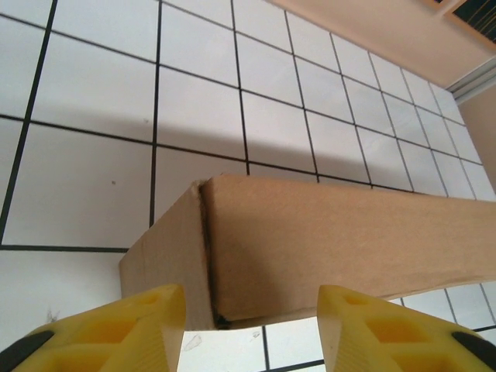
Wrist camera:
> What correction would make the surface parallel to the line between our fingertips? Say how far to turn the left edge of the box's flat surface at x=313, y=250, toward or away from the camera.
turn it away from the camera by 28°
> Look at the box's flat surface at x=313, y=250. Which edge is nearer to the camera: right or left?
left
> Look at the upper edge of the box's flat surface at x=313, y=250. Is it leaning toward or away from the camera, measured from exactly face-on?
away
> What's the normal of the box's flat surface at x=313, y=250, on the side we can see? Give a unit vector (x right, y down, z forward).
x=0.47, y=-0.32, z=-0.82
